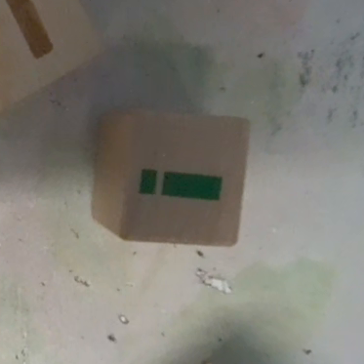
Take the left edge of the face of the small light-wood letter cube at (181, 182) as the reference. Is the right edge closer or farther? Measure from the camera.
farther

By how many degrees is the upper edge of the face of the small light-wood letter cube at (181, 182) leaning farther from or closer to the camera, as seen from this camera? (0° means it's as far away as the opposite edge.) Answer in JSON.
{"direction": "closer", "degrees": 7}

